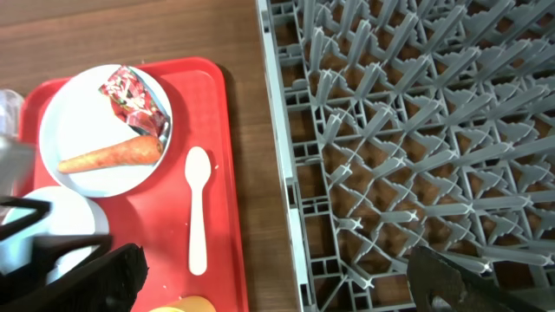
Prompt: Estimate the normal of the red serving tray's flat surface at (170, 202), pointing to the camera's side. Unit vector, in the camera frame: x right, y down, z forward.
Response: [-0.07, -0.22, -0.97]

